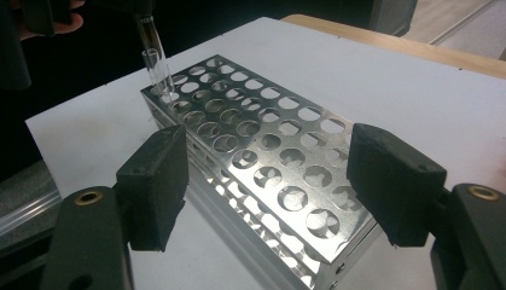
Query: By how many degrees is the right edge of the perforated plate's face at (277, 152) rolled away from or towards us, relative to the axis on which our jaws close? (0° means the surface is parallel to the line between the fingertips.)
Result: 7° towards
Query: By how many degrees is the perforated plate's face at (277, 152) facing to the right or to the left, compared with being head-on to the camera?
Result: 3° left
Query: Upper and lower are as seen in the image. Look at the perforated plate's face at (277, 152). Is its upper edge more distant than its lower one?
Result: Yes
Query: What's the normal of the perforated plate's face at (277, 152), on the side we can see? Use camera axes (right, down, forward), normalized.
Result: x=-0.10, y=-0.70, z=-0.70
